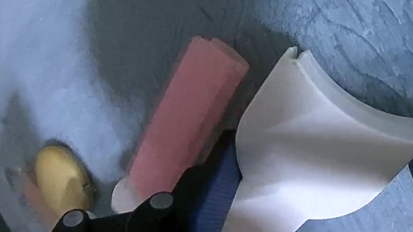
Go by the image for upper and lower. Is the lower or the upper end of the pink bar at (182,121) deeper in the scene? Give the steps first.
Ends: lower (142,197); upper (227,45)
Axis, upper to lower (right, down, forward): (-0.47, 0.75, 0.47)
Result: lower
